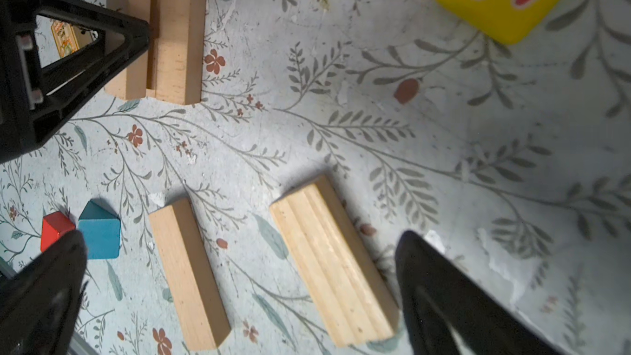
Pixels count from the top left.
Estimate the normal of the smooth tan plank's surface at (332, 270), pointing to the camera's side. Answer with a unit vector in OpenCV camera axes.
(-0.35, 0.30, -0.89)
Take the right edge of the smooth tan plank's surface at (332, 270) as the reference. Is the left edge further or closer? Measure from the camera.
further
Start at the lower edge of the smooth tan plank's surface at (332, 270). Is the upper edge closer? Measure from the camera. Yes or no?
yes
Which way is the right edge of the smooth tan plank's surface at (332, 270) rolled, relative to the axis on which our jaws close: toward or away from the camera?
toward the camera
